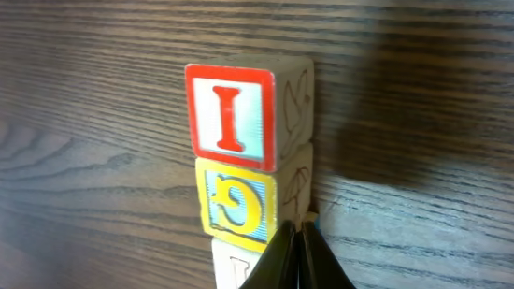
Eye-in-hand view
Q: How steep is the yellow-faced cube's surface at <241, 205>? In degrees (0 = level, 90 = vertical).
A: 1 degree.
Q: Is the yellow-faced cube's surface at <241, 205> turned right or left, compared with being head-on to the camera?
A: Left.
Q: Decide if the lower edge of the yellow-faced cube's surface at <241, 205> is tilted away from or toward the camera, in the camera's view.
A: Away.
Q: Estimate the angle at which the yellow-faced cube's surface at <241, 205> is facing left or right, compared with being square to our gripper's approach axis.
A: Left by 22 degrees.
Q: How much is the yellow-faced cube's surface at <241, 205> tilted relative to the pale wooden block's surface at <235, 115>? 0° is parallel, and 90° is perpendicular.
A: 1 degree.
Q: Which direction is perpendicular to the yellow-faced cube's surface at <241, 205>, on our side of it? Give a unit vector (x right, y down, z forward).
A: [-0.48, 0.34, -0.81]
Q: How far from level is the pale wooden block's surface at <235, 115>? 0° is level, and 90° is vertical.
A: 1 degree.
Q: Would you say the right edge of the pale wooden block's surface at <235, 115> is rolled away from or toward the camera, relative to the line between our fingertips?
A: Toward.
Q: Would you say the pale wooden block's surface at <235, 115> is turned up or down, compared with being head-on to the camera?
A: Down.
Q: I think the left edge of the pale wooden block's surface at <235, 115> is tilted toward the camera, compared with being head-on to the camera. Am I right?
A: Nope.
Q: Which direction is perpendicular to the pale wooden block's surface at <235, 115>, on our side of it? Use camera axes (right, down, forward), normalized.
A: [-0.49, 0.33, -0.80]
